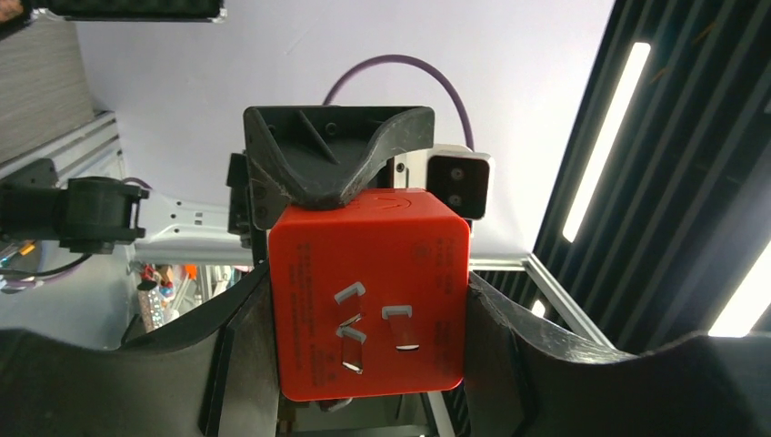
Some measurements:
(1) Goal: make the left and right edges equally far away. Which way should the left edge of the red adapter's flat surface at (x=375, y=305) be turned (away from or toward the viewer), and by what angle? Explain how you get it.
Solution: Normal (right, down, forward): (0.12, 0.21, -0.97)
Result: Turn it 6° away from the viewer.
